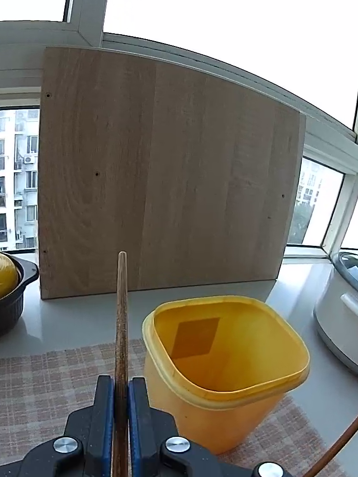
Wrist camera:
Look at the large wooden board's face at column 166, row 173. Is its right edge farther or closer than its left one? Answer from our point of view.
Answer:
farther
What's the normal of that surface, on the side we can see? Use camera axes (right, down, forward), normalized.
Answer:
x=0.49, y=0.29, z=-0.82
